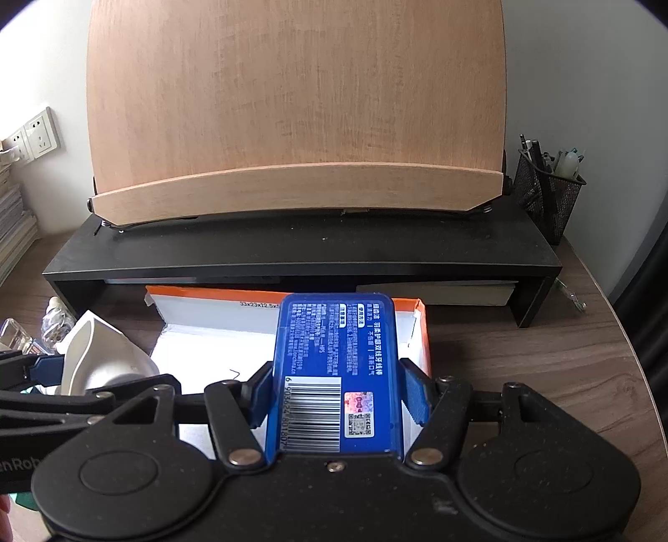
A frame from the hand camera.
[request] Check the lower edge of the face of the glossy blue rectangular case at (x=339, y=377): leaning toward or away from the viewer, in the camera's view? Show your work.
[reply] Normal (right, down, forward): (-0.05, -0.62, -0.78)
Result: Toward the viewer
